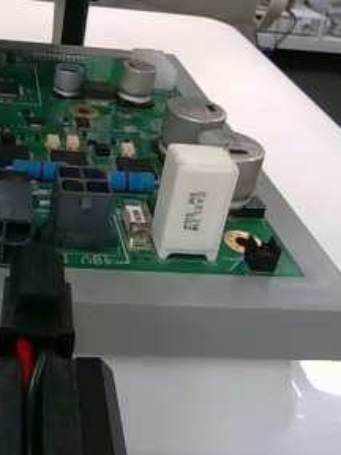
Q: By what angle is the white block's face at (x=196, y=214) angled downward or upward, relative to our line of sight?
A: 28 degrees downward.
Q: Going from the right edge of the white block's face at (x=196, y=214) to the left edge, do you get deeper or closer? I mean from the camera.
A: Closer.
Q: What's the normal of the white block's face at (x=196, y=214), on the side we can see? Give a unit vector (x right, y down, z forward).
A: (0.24, 0.47, -0.85)
